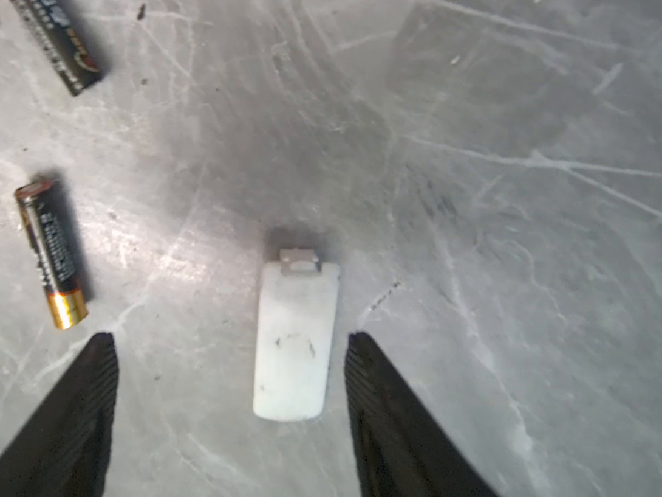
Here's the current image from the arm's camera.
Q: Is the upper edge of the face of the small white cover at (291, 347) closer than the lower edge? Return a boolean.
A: True
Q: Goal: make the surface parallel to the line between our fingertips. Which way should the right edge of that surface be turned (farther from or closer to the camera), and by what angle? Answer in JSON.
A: {"turn": "closer", "degrees": 2}
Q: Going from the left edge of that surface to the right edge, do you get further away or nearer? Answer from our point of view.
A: Further away
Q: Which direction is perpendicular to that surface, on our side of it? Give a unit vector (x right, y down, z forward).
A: [0.23, 0.57, -0.79]
